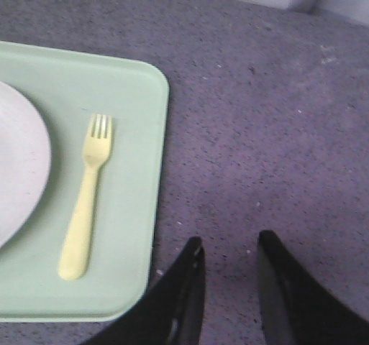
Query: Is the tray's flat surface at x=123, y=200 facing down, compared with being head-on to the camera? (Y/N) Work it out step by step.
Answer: Normal (right, down, forward): (0.09, -0.37, -0.93)
Result: N
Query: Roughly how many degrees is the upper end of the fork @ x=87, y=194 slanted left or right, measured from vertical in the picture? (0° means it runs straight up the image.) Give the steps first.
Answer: Ends: upper x=103, y=114; lower x=69, y=280
Result: 12° right
